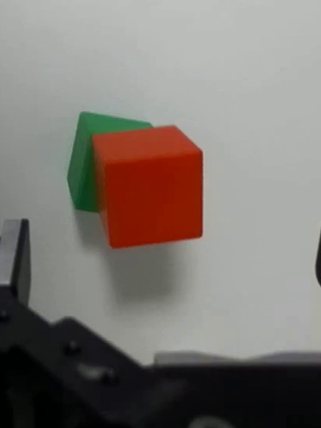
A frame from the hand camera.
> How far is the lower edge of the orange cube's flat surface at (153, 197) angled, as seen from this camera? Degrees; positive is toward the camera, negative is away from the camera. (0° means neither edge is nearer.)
-27
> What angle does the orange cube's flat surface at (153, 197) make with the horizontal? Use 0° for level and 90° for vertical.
3 degrees
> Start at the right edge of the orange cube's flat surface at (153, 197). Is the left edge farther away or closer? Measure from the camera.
Closer
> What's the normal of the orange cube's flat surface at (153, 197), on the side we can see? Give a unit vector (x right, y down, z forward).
x=0.24, y=0.47, z=-0.85
